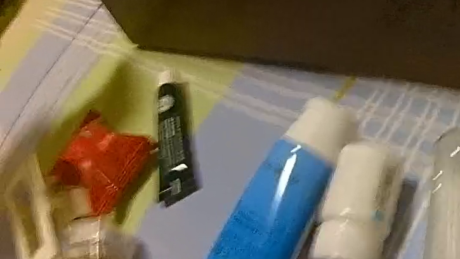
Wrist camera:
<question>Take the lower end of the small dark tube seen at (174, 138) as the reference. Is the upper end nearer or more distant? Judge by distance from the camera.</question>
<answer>more distant</answer>
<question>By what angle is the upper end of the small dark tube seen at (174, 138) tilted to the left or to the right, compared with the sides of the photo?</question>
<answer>to the left by 4°</answer>
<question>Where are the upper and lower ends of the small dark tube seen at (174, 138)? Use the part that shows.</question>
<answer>(172, 71) and (181, 205)</answer>
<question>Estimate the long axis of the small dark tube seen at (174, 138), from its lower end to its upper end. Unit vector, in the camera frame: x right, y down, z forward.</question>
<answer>[-0.13, -0.81, 0.57]</answer>
